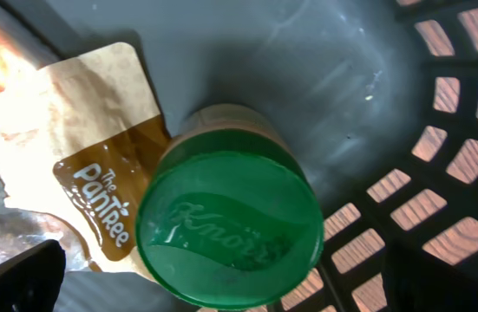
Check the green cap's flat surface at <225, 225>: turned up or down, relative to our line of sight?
Down
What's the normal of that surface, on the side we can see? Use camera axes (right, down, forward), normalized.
(0.04, 0.29, -0.96)
